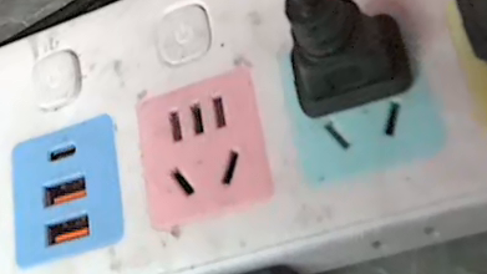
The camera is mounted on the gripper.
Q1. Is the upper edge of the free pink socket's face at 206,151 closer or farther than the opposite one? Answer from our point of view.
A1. farther

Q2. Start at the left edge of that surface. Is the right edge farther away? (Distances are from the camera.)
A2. no

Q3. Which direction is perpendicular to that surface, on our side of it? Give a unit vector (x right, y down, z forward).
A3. [-0.36, -0.26, -0.90]

